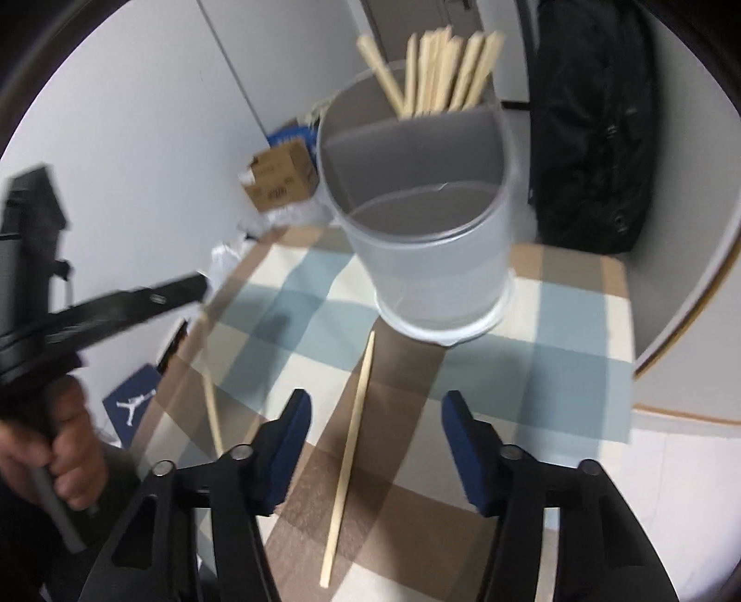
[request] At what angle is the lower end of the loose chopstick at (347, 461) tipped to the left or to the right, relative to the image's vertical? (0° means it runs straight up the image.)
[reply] Left by 11°.
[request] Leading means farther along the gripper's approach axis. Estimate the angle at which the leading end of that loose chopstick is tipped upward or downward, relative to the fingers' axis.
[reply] Up by 43°.
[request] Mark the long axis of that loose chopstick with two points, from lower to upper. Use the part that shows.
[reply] (322, 588) and (373, 330)
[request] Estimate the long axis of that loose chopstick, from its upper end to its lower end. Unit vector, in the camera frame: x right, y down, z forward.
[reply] [-0.17, 0.79, -0.59]
